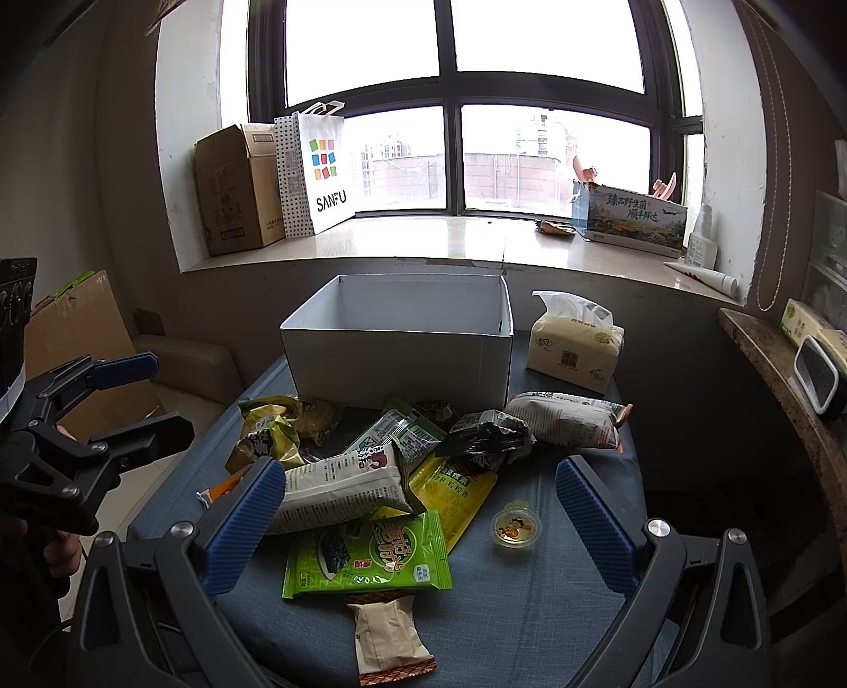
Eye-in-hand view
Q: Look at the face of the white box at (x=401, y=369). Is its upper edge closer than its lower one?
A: Yes
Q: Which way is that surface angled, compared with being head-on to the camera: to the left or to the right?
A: Left
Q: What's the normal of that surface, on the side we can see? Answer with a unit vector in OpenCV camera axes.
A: x=-0.16, y=0.49, z=-0.85
